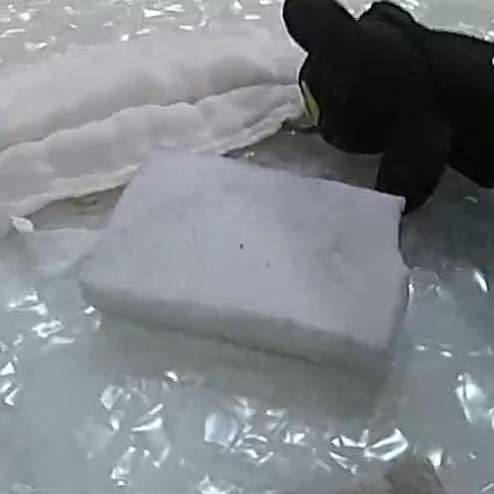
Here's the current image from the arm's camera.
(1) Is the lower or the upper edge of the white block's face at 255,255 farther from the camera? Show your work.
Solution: Normal (right, down, forward): (-0.02, -0.58, -0.81)
Result: Upper.
